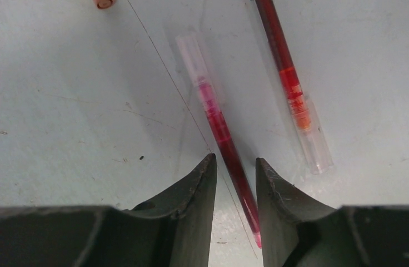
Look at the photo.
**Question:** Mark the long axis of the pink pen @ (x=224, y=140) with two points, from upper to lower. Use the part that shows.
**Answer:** (x=184, y=34) and (x=264, y=246)

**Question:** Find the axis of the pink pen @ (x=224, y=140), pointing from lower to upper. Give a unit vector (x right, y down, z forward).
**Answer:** x=-0.36, y=-0.93, z=-0.09

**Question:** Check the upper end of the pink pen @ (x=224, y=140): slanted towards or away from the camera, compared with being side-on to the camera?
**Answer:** Towards

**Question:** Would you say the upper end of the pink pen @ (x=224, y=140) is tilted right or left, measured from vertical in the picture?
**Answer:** Left

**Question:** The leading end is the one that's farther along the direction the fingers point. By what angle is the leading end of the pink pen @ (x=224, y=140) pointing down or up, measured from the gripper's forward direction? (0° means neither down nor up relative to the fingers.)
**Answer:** Up by 48 degrees

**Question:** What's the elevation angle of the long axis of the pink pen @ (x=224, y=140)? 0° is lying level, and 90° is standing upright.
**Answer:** 1 degree

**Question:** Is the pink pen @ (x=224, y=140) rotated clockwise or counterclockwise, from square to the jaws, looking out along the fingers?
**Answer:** Counterclockwise

